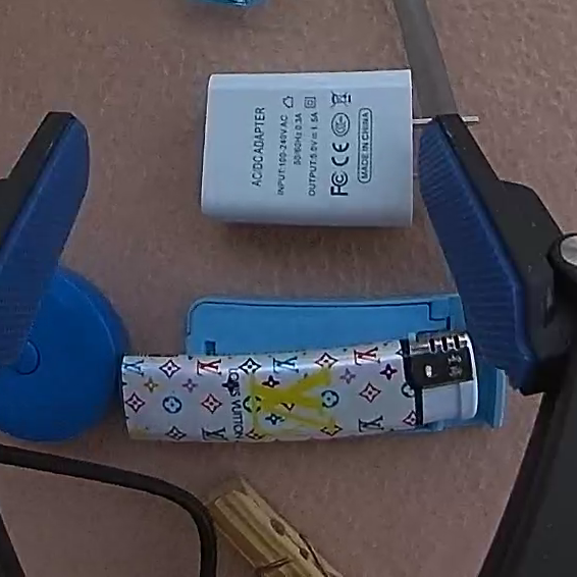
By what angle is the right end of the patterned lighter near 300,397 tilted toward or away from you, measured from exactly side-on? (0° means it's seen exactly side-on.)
Toward by 3°

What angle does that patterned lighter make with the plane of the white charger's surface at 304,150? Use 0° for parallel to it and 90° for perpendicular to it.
5°

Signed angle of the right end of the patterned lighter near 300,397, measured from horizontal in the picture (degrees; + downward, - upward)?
-7

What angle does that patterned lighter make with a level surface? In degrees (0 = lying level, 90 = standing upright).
1°

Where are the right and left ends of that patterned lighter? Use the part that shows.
475,366 and 123,406

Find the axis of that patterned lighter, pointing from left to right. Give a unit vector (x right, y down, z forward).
[0.99, -0.12, -0.05]

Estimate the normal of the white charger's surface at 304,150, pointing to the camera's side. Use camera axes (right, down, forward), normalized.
[-0.12, 0.10, -0.99]

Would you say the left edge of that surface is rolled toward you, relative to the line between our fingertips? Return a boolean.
False

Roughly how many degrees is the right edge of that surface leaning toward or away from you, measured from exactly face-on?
Toward by 5°

